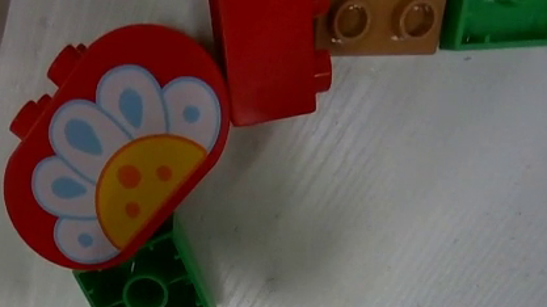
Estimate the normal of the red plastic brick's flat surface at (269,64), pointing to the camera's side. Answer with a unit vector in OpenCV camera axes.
(0.17, 0.20, -0.96)

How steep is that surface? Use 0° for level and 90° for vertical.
0 degrees

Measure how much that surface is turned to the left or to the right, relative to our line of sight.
9 degrees right

